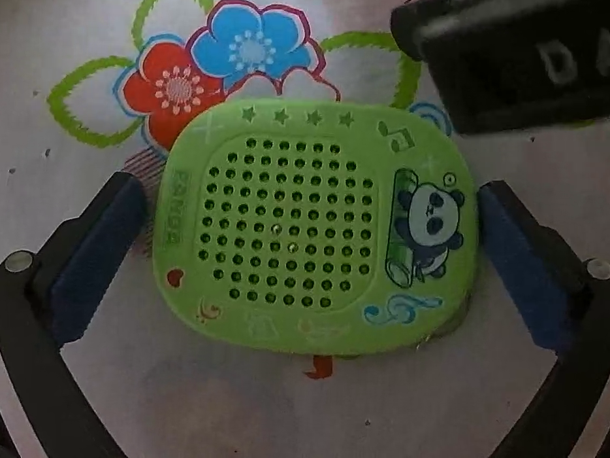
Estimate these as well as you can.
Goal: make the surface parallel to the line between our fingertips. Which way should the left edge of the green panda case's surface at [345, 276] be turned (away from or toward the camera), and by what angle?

turn it toward the camera by 2°

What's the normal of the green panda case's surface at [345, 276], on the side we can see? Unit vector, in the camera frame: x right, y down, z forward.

x=-0.02, y=-0.08, z=-1.00

